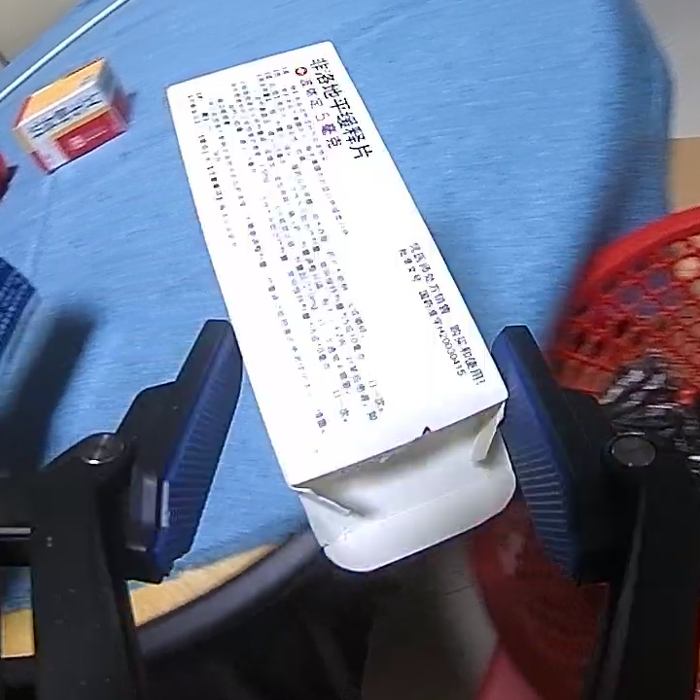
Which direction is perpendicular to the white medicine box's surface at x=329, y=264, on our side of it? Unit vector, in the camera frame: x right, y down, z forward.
(-0.04, -0.31, -0.95)
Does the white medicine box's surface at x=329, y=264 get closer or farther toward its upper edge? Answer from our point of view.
Farther
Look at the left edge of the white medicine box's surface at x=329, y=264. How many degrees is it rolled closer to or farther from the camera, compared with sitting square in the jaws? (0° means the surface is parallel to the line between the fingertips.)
Farther by 2°
